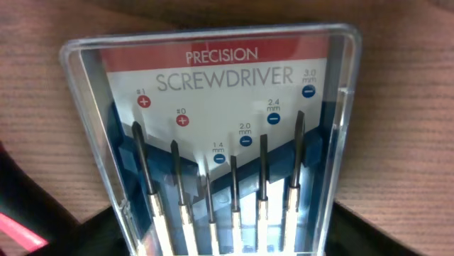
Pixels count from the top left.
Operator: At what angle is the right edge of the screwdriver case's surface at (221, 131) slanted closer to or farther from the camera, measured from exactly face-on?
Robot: Closer by 2°.
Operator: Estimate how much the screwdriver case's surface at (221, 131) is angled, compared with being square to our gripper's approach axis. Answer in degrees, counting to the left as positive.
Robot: 0
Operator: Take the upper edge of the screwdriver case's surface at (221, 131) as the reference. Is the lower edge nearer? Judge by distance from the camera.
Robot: No.
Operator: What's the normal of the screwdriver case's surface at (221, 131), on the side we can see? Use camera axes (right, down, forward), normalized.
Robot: (-0.01, 0.34, -0.94)
